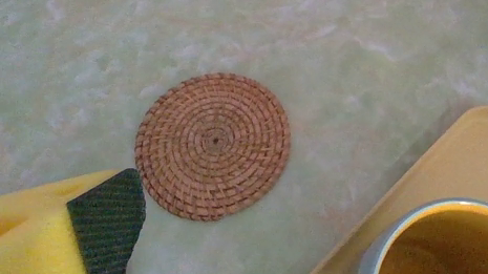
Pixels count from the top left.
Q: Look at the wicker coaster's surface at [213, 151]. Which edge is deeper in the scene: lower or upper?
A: Upper
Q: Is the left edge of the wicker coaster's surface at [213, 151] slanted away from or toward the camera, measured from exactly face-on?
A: Away
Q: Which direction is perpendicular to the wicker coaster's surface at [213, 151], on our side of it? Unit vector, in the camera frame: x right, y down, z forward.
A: x=-0.08, y=-0.35, z=-0.93
